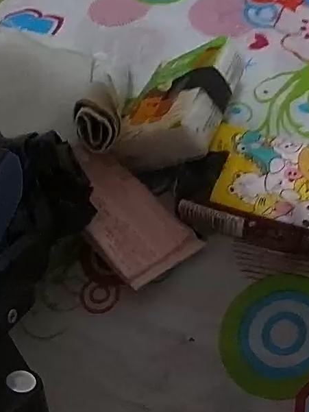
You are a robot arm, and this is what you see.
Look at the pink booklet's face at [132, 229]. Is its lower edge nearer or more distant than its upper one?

nearer

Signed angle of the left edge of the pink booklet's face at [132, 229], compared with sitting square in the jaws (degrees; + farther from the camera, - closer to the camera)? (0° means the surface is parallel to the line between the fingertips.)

-2

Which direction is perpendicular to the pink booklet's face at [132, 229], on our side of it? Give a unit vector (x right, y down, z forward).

x=0.01, y=-0.52, z=-0.85

